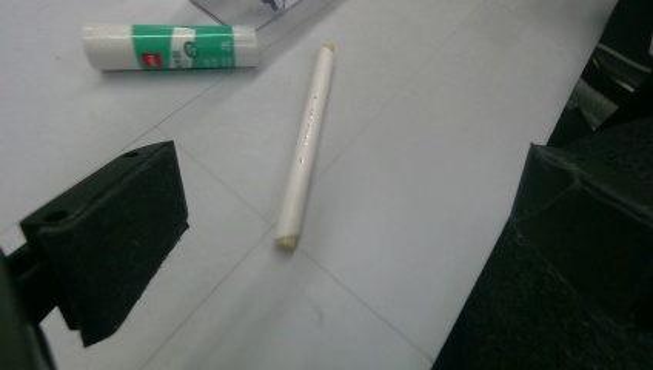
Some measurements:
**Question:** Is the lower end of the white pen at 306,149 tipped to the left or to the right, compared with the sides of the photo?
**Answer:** to the left

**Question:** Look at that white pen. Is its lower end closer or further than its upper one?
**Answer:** closer

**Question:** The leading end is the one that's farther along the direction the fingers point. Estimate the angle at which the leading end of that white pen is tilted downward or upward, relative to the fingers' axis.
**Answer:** 45 degrees upward

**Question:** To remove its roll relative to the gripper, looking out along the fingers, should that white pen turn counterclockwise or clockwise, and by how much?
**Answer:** turn it 13 degrees counterclockwise

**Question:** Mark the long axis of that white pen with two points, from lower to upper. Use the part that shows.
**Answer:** 284,249 and 330,43

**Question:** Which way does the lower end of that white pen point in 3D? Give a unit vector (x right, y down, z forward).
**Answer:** x=-0.16, y=0.88, z=-0.46

